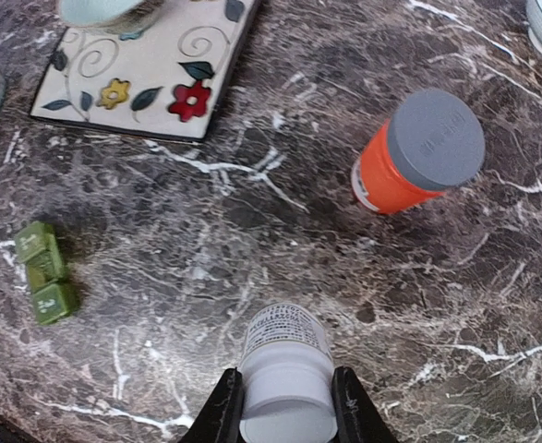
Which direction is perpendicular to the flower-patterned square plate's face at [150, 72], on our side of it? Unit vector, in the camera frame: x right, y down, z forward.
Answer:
(-0.06, -0.13, -0.99)
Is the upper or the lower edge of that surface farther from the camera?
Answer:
The upper edge
